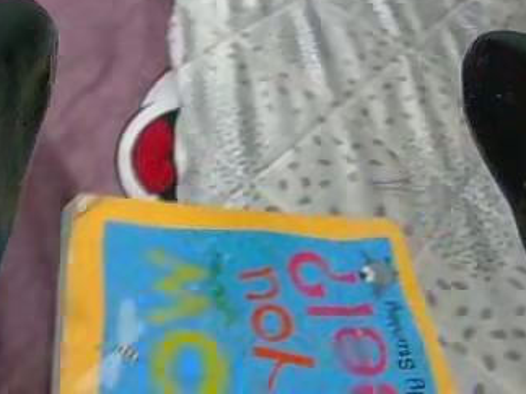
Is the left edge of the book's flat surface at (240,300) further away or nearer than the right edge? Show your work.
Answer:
Normal (right, down, forward): [0.37, -0.53, -0.76]
Result: Nearer.
